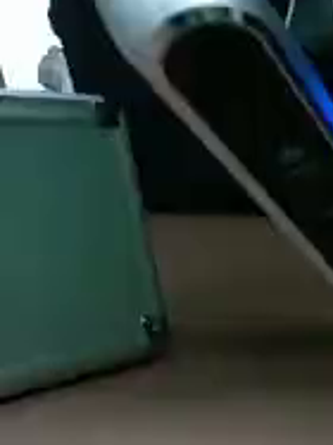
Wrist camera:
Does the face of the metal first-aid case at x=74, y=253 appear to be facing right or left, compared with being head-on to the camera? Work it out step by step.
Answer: Normal (right, down, forward): [0.77, 0.00, -0.63]
Result: right
